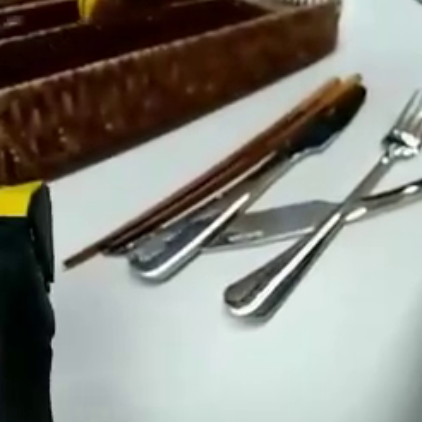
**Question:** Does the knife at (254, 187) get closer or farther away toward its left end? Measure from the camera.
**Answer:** closer

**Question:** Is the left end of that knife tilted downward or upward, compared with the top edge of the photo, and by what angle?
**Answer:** down by 39°

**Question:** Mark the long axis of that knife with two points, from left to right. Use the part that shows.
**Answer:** (135, 272) and (364, 88)

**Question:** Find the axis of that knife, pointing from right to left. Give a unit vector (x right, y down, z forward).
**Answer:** (-0.69, 0.53, -0.49)

